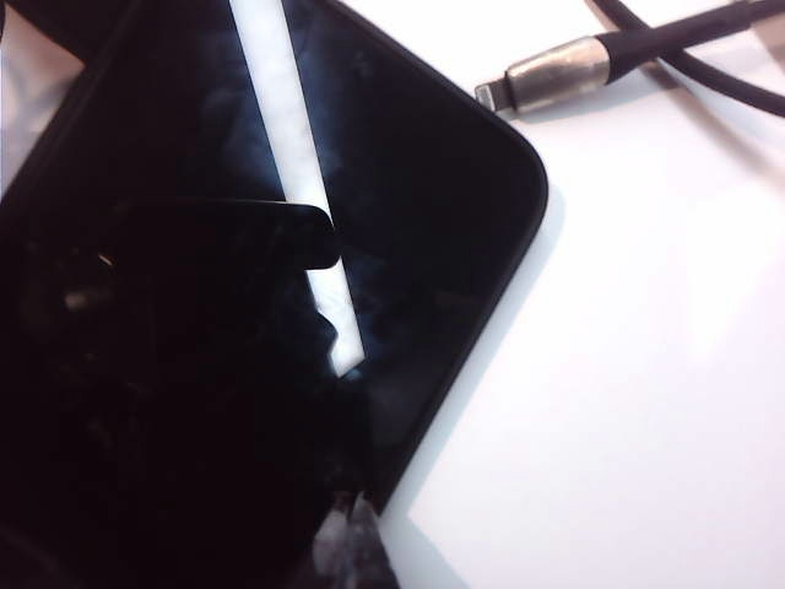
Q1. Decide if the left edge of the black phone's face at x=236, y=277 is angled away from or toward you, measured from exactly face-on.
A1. Away

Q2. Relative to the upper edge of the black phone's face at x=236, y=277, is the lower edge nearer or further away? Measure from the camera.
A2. Nearer

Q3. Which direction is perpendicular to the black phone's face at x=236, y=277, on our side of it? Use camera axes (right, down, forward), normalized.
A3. [-0.07, -0.11, -0.99]

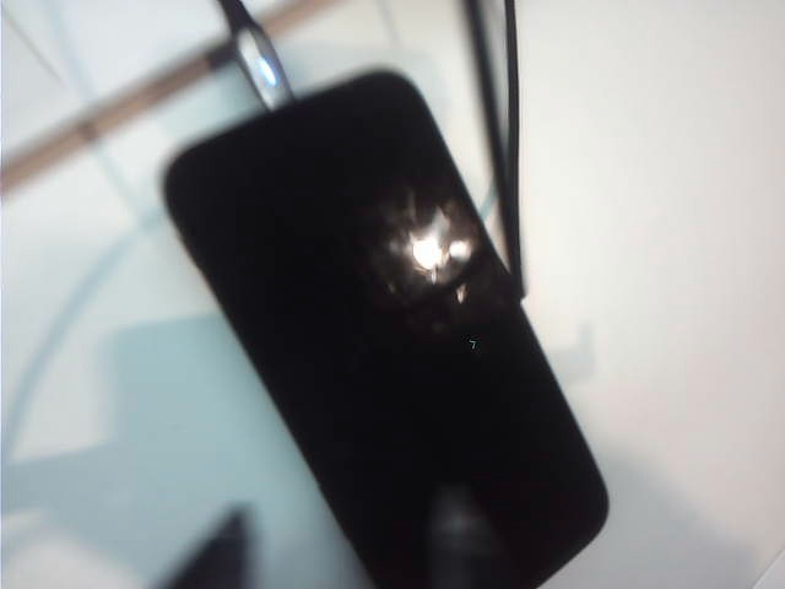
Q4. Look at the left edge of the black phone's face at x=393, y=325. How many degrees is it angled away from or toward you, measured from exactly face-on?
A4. Toward by 18 deg

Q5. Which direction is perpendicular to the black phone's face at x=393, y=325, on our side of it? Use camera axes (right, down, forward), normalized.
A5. [0.31, 0.01, -0.95]

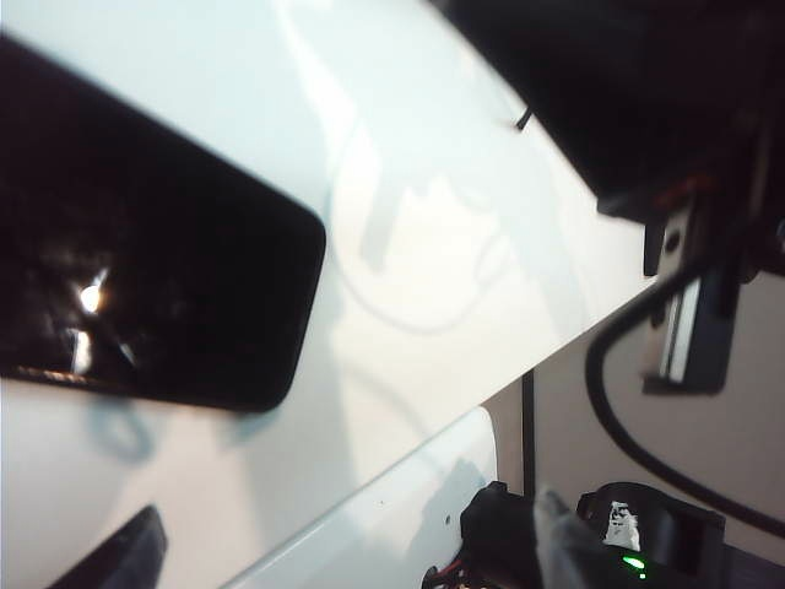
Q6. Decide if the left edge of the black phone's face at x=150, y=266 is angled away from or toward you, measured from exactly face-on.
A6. Toward

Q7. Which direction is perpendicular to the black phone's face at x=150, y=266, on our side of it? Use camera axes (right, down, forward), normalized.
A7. [0.81, 0.04, -0.58]

